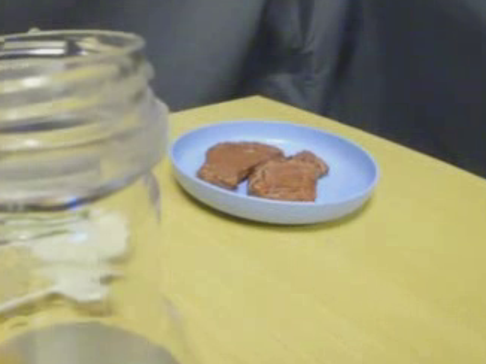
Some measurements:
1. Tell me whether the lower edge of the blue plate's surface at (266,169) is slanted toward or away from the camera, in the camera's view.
toward the camera
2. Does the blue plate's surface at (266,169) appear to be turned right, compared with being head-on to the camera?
yes
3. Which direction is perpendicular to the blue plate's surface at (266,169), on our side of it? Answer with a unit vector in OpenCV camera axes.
[0.18, -0.87, -0.46]
